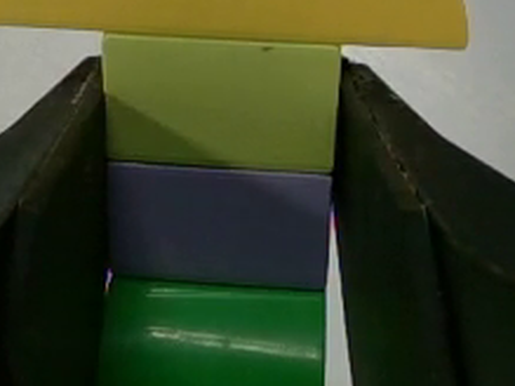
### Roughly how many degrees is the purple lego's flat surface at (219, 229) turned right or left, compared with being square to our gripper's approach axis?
Left by 2°.

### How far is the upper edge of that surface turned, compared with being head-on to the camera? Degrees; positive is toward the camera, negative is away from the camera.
30

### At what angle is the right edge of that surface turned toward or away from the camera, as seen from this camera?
Toward by 3°.

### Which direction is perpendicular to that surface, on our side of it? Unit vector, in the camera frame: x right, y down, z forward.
(-0.01, 0.47, -0.88)

